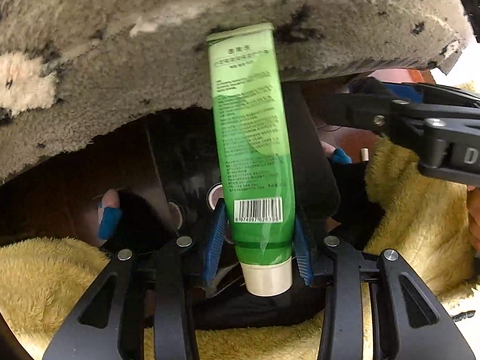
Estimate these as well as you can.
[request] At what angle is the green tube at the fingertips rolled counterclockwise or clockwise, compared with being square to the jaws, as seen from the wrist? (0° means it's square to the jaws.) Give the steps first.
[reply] Ends: upper (240,25); lower (270,296)
Axis, lower to upper (right, down, forward): (-0.11, -0.99, -0.07)
Fingers: (0.08, -0.39, 0.92)
Result: 7 degrees counterclockwise
